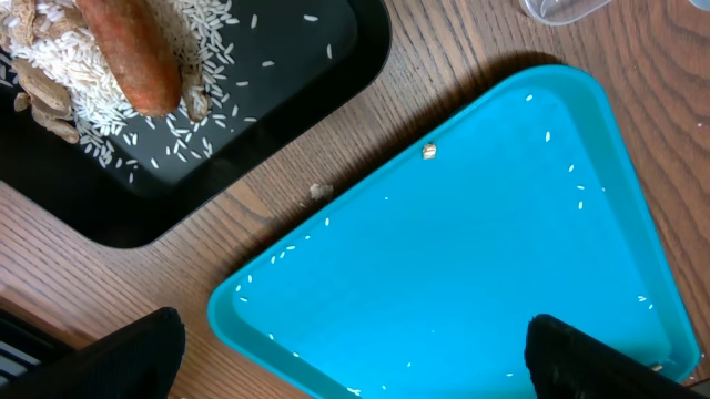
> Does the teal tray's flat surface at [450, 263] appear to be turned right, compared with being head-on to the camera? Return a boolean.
True
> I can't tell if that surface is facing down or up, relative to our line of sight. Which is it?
Down
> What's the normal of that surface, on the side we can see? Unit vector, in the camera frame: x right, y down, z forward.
x=0.10, y=0.50, z=-0.86
